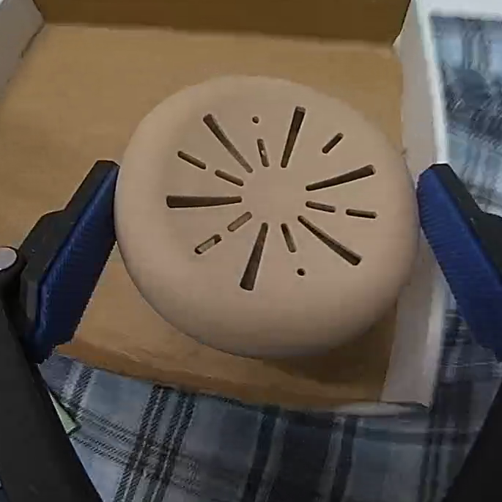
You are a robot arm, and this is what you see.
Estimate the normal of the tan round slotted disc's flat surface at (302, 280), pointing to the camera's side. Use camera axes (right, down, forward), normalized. (0.12, -0.30, -0.95)
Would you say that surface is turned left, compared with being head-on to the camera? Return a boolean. false
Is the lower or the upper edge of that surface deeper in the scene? upper
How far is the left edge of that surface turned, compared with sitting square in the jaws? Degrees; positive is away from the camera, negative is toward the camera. -8
